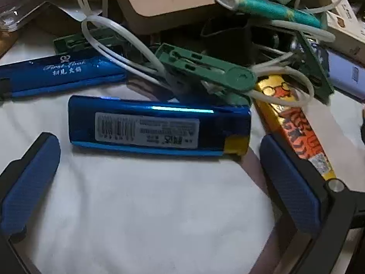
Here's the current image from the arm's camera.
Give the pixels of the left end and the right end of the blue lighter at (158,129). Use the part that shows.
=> (66,120) and (250,132)
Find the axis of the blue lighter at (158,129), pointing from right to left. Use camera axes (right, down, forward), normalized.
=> (-0.99, -0.05, -0.11)
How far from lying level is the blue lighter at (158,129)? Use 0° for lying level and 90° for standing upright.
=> 1°
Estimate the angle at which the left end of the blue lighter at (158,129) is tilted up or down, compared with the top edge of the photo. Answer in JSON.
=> {"direction": "up", "degrees": 4}
